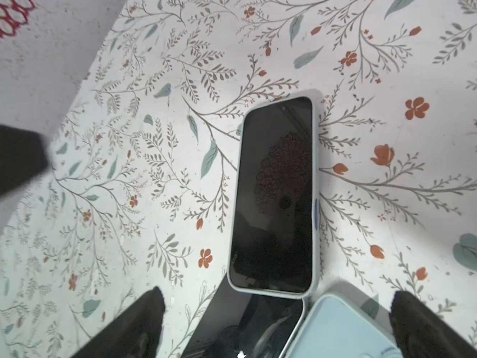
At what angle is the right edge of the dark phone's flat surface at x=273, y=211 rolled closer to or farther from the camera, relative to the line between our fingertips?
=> closer to the camera by 27 deg
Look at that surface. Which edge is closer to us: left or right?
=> the right edge
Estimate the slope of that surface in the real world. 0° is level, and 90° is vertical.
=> 3 deg
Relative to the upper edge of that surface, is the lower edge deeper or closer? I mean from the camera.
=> closer
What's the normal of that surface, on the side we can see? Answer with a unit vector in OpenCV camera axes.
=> x=-0.59, y=-0.25, z=-0.77
